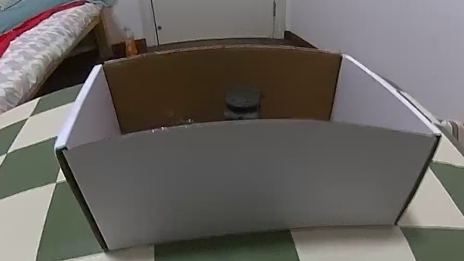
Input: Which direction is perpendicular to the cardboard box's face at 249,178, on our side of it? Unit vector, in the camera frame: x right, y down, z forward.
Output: x=0.17, y=0.50, z=-0.85
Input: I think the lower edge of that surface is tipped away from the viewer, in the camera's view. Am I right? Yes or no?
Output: Yes
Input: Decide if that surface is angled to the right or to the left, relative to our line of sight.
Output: Right
